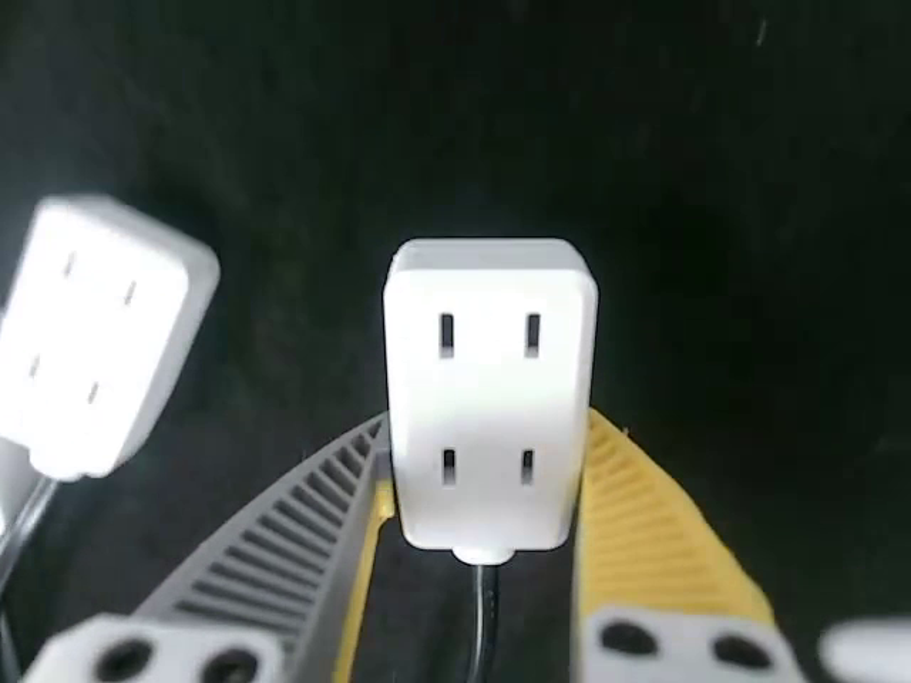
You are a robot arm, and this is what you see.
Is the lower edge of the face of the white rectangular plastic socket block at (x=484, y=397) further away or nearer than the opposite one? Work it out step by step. Normal (right, down, forward): [-0.03, 0.38, -0.92]
Result: further away
